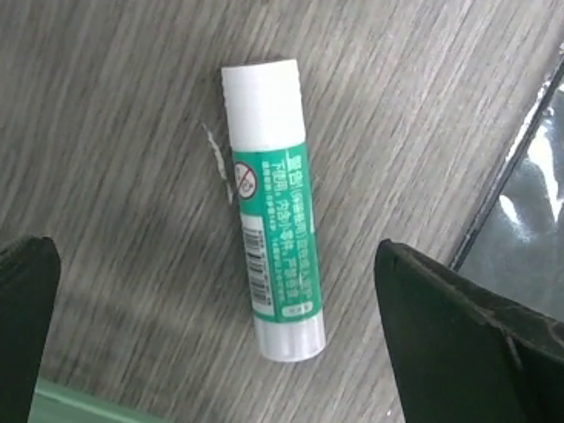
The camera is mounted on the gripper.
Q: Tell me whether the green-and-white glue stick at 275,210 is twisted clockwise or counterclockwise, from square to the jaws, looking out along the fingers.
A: CCW
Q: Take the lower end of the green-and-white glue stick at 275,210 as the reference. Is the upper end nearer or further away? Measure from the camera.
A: nearer
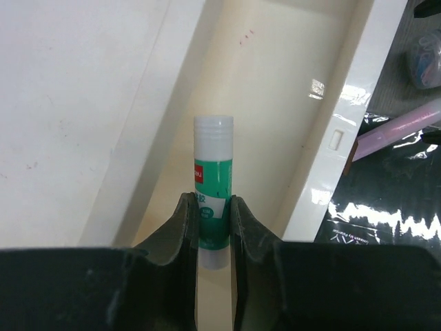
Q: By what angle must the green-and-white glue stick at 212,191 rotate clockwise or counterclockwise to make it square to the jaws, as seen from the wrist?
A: turn it 1° CW
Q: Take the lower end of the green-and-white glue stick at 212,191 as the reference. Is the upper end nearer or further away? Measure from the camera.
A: nearer
